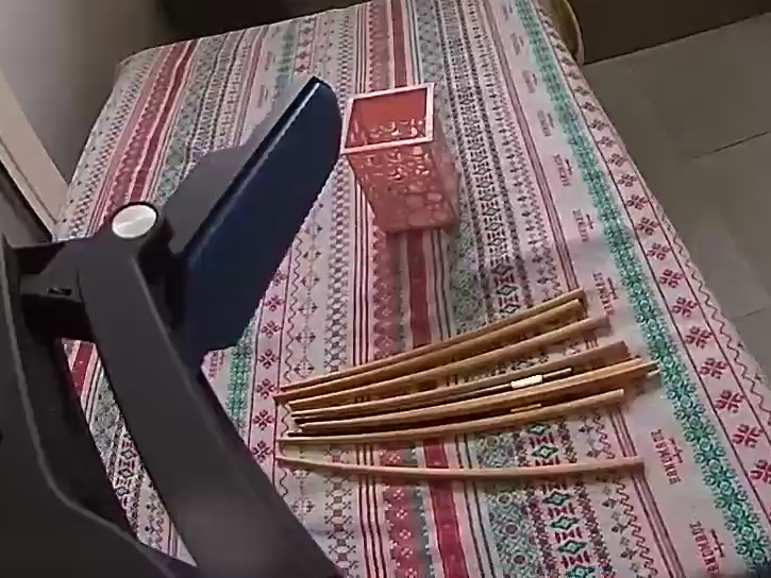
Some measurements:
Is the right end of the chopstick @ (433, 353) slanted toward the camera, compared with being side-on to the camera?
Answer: Yes.
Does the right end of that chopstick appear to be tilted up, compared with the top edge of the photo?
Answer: Yes.
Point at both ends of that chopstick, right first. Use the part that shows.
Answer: (587, 296) and (274, 393)
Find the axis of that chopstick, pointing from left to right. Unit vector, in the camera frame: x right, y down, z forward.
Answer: [0.93, -0.33, -0.16]
